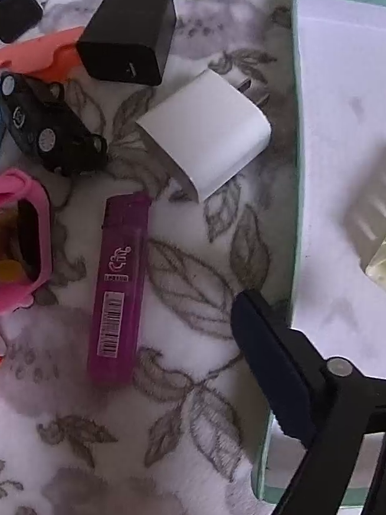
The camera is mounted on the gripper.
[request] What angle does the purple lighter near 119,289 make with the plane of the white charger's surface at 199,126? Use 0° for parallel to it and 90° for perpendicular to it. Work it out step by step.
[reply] Ends: upper 127,190; lower 109,387
Axis, lower to upper (right, down, forward): x=0.03, y=-0.98, z=0.19
Other normal: x=-0.04, y=-0.20, z=-0.98
Result: 1°
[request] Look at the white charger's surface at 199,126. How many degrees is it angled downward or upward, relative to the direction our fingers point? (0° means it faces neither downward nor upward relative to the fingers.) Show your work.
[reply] Normal (right, down, forward): x=-0.04, y=-0.20, z=-0.98
Fingers: x=-0.25, y=-0.43, z=0.87
Result: Up by 38°
